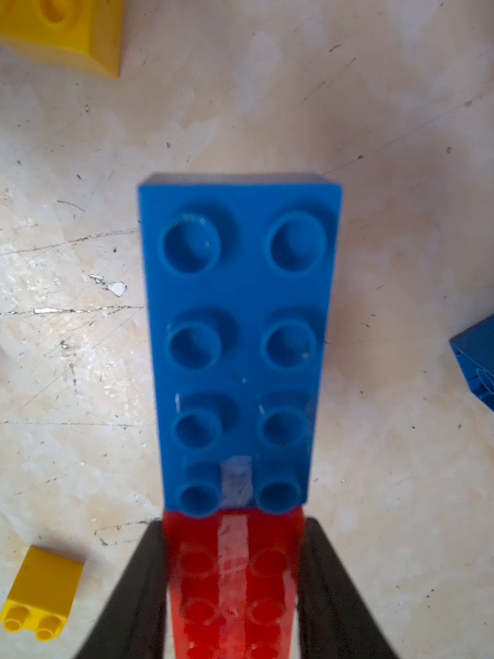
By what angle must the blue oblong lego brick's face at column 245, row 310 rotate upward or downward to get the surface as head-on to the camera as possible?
Turn it 19 deg up
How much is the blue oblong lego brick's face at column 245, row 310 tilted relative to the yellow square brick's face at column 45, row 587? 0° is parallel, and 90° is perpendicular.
89 deg
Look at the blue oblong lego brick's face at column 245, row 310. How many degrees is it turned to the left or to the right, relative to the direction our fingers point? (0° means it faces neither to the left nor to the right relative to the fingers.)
2 deg right
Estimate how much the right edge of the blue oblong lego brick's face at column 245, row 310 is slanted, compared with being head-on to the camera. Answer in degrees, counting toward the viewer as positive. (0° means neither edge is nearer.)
-5
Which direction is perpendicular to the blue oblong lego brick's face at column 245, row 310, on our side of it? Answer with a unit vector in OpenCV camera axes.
[0.09, 0.37, -0.92]
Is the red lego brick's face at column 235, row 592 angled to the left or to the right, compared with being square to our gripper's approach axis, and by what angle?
0 deg
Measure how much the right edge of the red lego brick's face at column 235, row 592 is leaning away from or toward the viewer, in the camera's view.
2 deg away
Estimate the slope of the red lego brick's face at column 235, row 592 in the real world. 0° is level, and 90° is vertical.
4 deg
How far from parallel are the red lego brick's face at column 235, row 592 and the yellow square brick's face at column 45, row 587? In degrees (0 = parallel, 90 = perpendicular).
88 deg
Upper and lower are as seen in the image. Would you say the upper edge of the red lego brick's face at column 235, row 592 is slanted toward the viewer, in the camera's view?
Yes
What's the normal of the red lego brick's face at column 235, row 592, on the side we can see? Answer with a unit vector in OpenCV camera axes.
[0.06, 0.33, -0.94]
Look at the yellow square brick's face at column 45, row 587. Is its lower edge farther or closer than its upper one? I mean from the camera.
Closer
